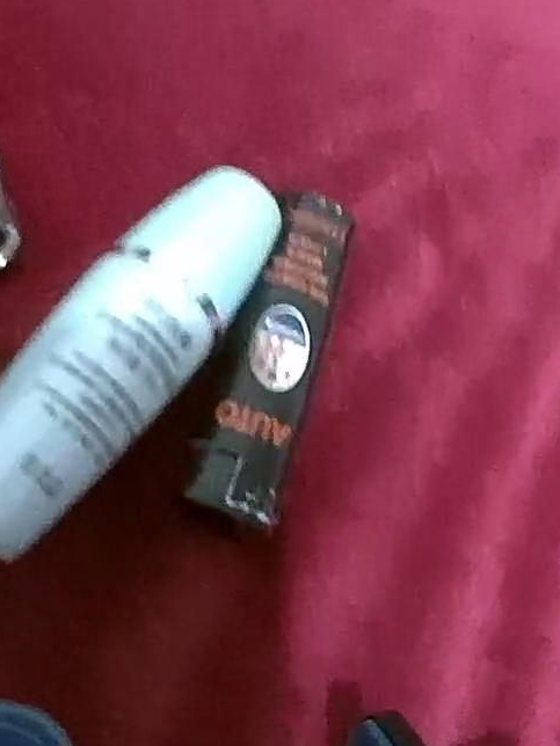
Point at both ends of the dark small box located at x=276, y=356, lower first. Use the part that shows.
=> x=221, y=515 and x=326, y=196
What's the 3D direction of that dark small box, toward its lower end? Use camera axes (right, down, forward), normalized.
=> x=-0.28, y=0.82, z=-0.49
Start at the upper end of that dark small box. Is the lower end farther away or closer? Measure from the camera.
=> closer
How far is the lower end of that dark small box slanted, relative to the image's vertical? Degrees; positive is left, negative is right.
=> 18
